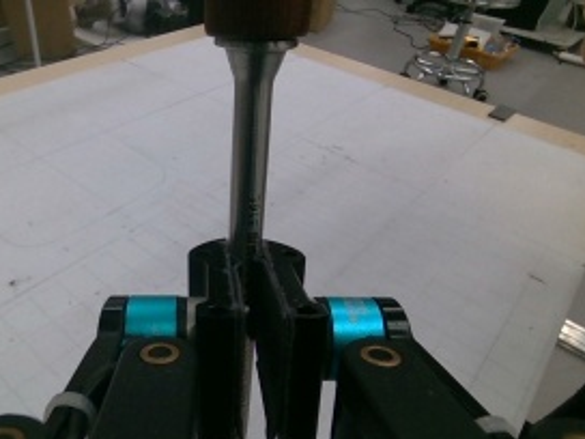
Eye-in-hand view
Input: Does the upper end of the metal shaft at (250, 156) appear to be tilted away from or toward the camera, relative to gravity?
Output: away
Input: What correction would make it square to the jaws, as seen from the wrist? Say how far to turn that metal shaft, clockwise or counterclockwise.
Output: turn it 1° counterclockwise
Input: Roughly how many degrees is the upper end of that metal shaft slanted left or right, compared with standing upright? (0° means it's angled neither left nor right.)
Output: 6° left
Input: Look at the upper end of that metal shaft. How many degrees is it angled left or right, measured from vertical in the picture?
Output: 3° right
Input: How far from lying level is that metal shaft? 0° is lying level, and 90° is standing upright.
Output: 65°
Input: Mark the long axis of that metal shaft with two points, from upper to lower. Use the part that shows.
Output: (257, 40) and (244, 261)
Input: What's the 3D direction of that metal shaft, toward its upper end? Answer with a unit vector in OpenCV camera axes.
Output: (0.07, -0.98, -0.20)
